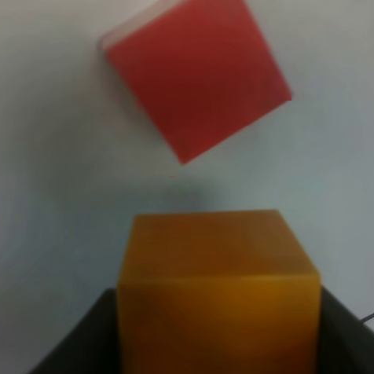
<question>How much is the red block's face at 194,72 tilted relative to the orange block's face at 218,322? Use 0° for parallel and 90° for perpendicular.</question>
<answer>13 degrees</answer>
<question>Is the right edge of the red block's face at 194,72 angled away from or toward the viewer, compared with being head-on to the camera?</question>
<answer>away</answer>
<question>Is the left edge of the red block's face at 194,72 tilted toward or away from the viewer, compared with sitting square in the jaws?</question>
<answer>toward</answer>
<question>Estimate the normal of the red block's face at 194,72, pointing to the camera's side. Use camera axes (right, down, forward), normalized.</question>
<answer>x=0.18, y=0.35, z=-0.92</answer>
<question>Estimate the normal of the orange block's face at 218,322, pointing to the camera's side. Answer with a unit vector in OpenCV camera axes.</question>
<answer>x=0.04, y=0.18, z=-0.98</answer>
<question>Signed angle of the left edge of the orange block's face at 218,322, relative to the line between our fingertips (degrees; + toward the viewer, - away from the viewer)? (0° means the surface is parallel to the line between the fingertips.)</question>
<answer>1</answer>
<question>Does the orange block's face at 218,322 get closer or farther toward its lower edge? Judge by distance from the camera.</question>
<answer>farther</answer>
